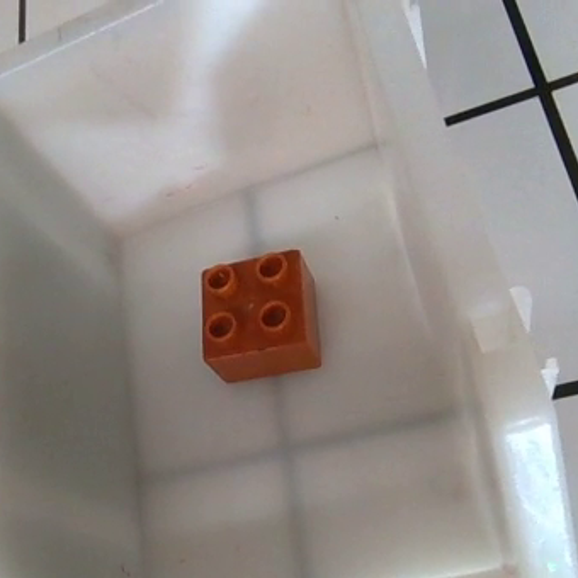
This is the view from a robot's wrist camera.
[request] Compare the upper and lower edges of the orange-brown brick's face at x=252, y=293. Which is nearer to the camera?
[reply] Lower
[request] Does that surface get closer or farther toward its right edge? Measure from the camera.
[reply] Closer
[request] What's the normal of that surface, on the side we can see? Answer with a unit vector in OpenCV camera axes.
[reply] (-0.26, -0.46, -0.85)
